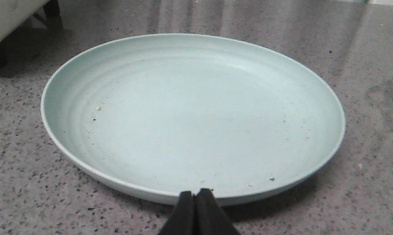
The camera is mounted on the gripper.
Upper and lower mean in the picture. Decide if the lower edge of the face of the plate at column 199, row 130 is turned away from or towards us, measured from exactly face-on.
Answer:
towards
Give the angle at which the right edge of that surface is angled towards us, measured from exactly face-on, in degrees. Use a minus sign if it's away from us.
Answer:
-6
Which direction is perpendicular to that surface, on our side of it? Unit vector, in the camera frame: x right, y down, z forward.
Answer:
(0.06, -0.79, -0.61)
